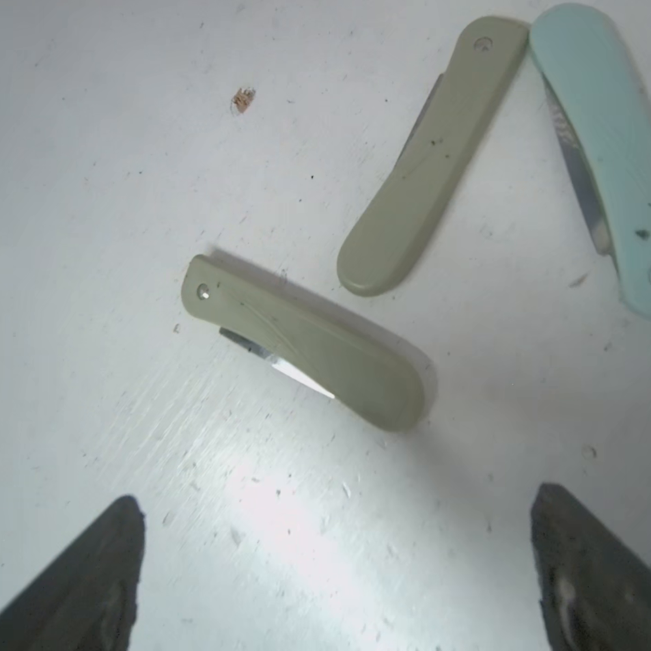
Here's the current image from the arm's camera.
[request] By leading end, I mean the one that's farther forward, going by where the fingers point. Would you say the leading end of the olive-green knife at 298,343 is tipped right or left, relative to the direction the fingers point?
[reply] Left.
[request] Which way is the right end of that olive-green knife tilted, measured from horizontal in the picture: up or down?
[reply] Down.
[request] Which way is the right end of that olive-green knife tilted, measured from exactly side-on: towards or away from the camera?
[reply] Towards.
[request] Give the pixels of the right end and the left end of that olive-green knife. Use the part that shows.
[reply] 422,411 and 182,278
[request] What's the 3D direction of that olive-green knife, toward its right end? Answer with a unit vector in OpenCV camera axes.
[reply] [0.86, 0.41, -0.30]
